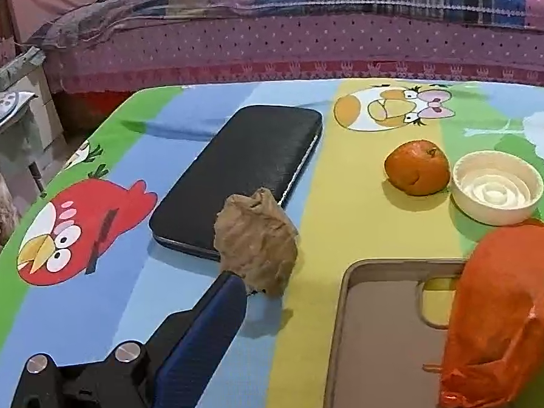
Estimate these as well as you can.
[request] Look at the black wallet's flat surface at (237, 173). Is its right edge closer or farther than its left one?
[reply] closer
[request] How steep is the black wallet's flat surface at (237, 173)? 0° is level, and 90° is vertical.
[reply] 3°
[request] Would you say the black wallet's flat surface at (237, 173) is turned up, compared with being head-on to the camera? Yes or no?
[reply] yes
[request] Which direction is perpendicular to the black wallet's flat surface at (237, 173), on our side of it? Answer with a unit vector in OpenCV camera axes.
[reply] [-0.15, -0.71, -0.69]
